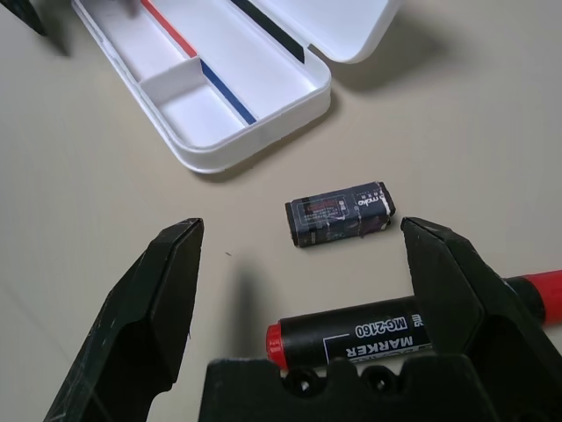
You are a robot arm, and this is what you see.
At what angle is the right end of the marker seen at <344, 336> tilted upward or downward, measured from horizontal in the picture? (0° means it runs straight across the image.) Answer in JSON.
{"direction": "up", "degrees": 8}
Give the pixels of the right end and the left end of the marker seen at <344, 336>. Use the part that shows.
<425, 324> and <266, 347>
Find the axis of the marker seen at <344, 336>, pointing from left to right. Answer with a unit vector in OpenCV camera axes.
(0.98, -0.17, -0.06)
